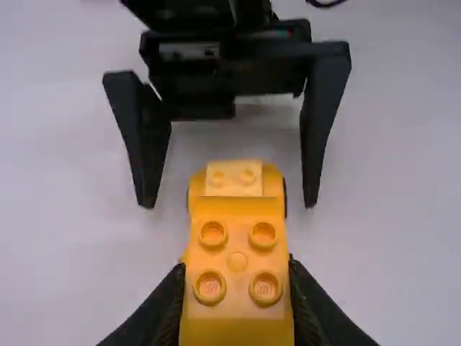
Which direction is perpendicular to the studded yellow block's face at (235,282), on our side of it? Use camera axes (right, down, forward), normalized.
x=-0.04, y=-0.62, z=-0.78
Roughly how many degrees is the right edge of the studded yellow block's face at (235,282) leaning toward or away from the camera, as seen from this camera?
toward the camera by 1 deg
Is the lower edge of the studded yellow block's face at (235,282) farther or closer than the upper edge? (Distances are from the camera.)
closer
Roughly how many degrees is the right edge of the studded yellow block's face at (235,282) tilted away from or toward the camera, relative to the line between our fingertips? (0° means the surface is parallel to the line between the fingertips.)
toward the camera by 1 deg
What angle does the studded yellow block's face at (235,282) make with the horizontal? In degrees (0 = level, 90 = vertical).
6 deg
